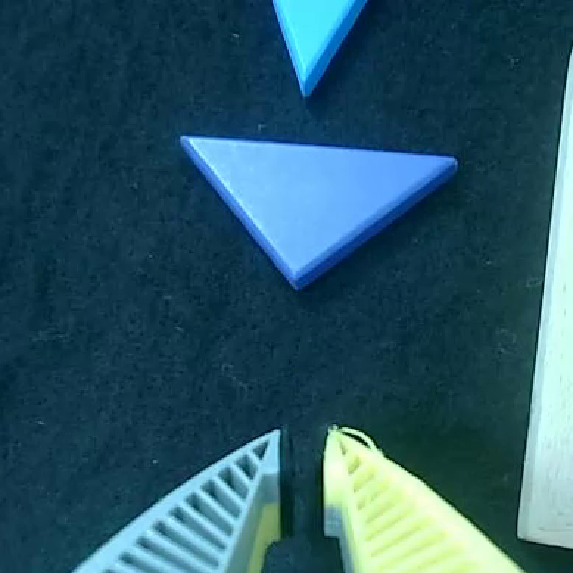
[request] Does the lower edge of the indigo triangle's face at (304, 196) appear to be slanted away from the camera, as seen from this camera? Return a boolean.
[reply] False
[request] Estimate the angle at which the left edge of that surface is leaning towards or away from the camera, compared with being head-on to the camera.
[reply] Away by 7 deg.
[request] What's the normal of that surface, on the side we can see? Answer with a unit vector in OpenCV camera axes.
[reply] [-0.14, -0.31, -0.94]
